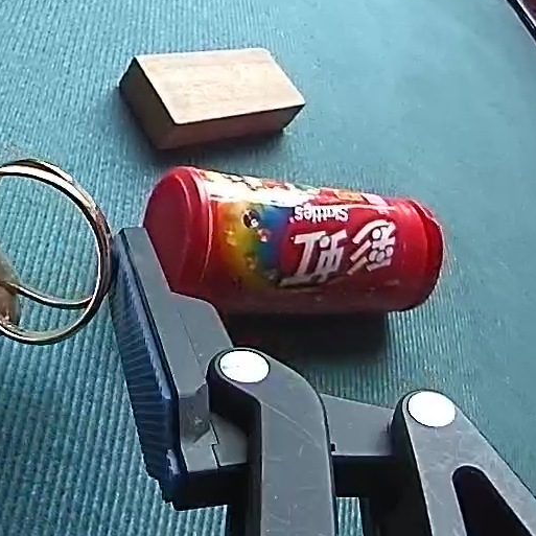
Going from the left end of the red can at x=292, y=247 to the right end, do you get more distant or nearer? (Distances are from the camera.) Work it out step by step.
Ends: right x=442, y=259; left x=142, y=230
Axis, left to right (right, down, forward): (0.80, 0.08, 0.59)
Result: more distant

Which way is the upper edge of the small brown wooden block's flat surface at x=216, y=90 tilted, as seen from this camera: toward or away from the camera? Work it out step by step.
Normal (right, down, forward): (0.56, -0.44, -0.70)
Result: away

